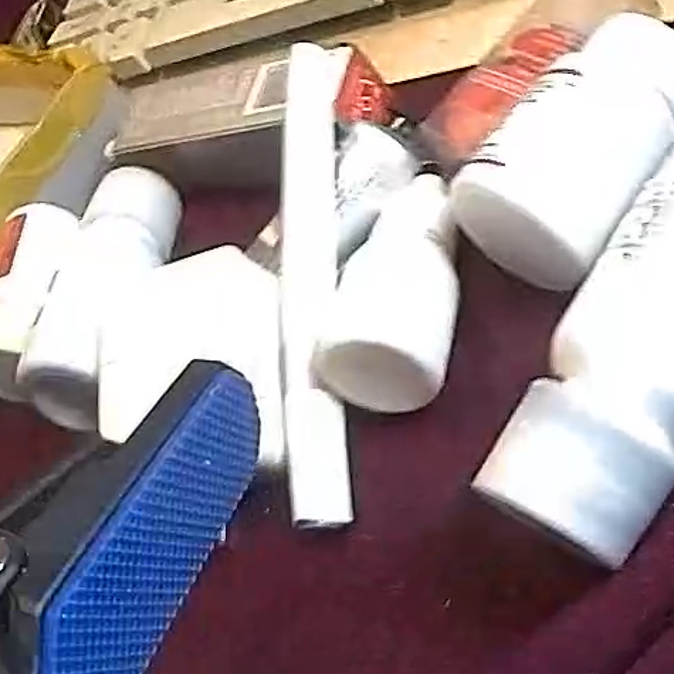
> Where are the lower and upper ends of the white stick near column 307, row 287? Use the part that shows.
column 315, row 529 and column 315, row 44
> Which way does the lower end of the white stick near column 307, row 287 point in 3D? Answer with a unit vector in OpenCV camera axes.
x=0.01, y=0.91, z=-0.42
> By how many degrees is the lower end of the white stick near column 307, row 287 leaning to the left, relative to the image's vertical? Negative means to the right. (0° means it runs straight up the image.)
0
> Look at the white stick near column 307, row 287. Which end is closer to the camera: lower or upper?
Lower
